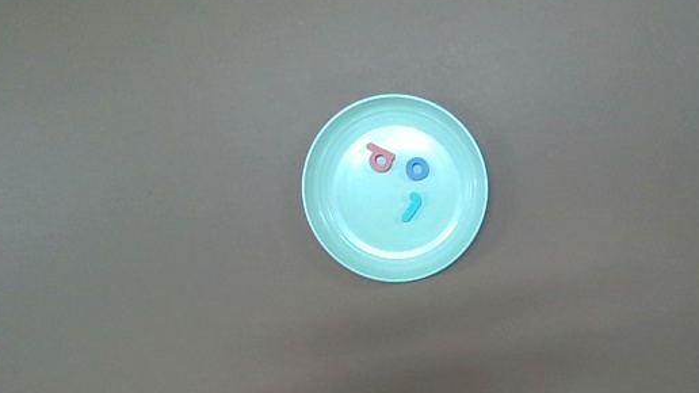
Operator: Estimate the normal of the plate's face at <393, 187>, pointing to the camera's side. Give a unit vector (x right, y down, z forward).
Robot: x=-0.14, y=0.02, z=-0.99
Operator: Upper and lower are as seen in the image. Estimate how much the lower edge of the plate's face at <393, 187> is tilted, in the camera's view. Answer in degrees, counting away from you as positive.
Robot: 0
